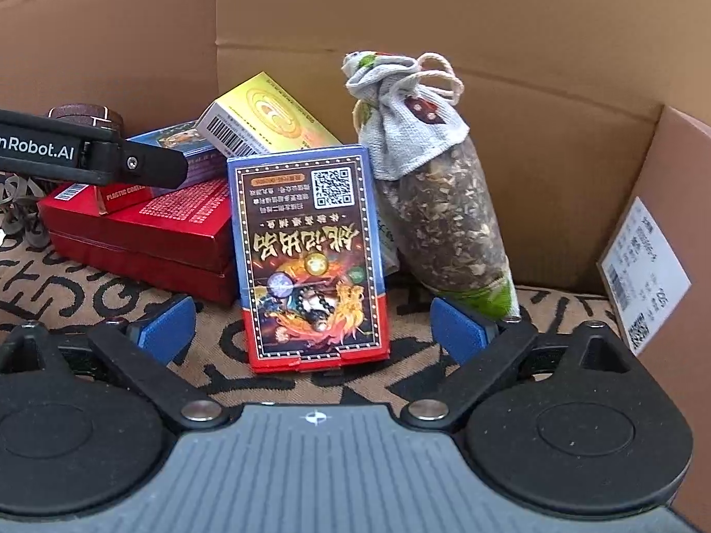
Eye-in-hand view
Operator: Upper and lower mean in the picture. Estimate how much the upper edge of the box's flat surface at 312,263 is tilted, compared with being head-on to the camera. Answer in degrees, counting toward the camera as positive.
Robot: 3
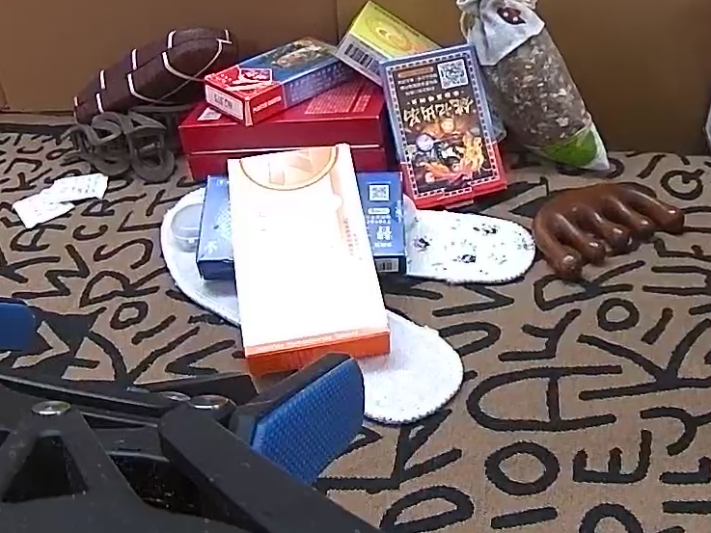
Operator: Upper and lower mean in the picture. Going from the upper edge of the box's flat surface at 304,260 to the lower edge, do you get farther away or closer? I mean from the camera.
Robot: closer
